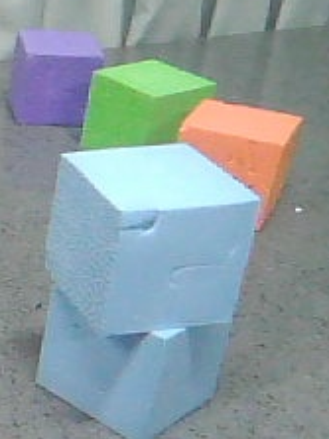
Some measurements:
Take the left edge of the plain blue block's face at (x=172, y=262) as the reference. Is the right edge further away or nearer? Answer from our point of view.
Further away
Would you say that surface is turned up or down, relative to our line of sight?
Down
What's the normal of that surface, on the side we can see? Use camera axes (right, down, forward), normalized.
(0.45, 0.46, -0.77)
